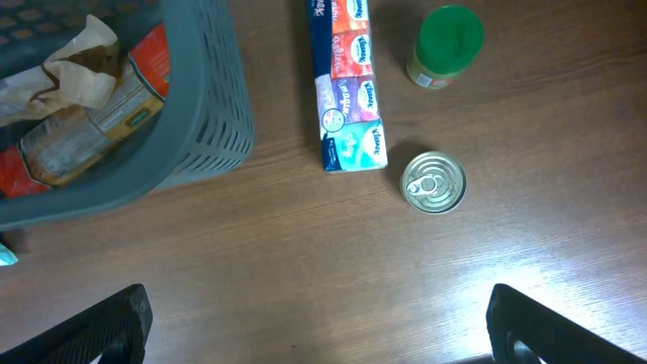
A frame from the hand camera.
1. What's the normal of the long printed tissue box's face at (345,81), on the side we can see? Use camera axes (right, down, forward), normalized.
x=-0.08, y=-0.05, z=-1.00
